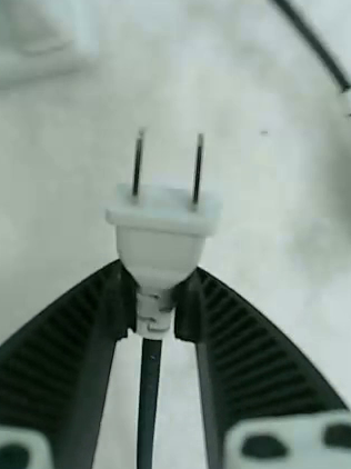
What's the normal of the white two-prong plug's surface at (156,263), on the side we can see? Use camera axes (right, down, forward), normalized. [0.03, 0.46, -0.89]
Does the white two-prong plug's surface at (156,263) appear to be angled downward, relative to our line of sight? yes
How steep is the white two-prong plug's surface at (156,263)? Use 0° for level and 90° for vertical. 11 deg
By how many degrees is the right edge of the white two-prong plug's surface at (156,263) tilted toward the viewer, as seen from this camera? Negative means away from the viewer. 0
